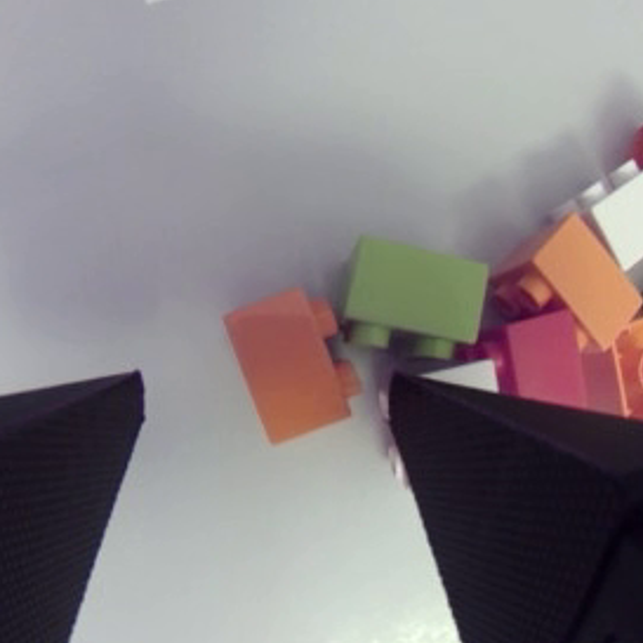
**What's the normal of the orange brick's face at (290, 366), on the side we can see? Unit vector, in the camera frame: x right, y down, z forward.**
[0.03, -0.10, -0.99]

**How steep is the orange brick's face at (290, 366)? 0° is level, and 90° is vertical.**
2°.

